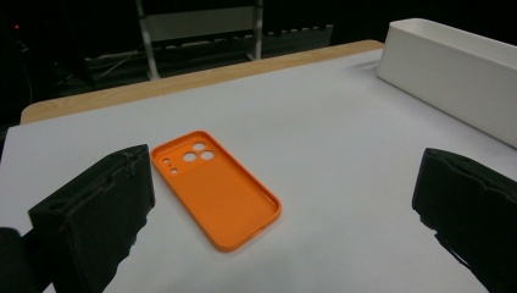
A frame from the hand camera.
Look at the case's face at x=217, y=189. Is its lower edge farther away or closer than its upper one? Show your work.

Normal (right, down, forward): [0.05, -0.74, -0.67]
Result: closer

